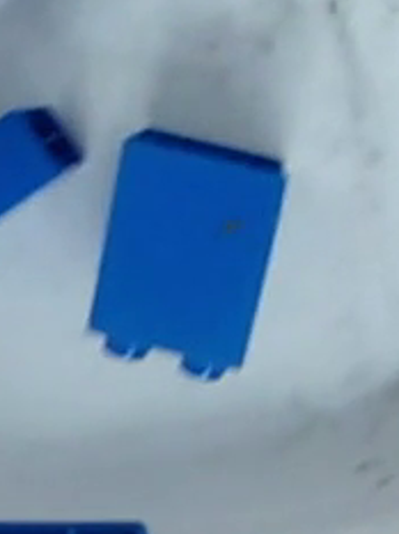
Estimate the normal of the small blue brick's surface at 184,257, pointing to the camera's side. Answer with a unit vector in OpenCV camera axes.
x=-0.03, y=0.19, z=-0.98
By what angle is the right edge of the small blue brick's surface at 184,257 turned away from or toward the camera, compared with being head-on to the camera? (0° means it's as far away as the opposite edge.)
2 deg toward.
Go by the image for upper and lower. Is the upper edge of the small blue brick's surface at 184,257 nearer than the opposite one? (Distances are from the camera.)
Yes.
